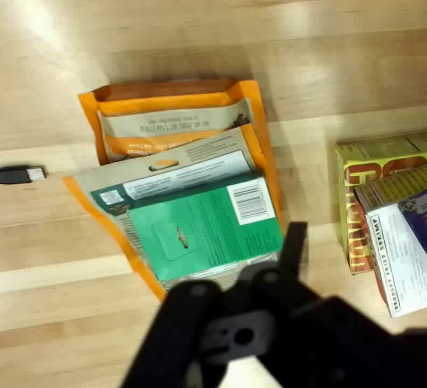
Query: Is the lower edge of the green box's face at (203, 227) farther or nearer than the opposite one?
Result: farther
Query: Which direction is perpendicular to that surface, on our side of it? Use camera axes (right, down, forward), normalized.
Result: (-0.08, 0.42, -0.90)
